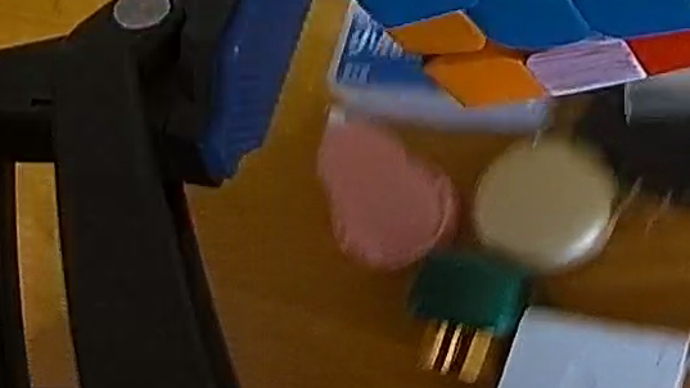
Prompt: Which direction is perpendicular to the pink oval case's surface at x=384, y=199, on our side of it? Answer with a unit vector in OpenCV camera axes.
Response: x=-0.37, y=-0.30, z=-0.88

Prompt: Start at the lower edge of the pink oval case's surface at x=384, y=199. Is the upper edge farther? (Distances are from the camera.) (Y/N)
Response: Y

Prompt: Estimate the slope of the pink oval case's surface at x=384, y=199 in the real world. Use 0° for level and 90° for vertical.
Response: 2°

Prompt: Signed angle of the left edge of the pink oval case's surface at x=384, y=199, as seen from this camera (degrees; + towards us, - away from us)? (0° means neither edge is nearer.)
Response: -21

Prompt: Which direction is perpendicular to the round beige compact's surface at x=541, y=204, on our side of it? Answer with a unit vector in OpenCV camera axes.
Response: x=-0.39, y=-0.29, z=-0.87

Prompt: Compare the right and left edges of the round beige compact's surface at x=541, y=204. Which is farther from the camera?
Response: The left edge

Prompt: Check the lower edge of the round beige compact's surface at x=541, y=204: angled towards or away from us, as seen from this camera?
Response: Towards us

